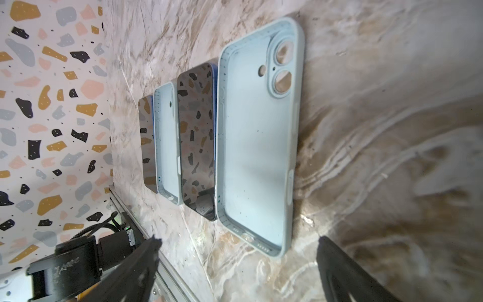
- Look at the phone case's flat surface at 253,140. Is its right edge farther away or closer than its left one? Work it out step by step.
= Normal (right, down, forward): [-0.69, 0.07, -0.72]
Result: Closer
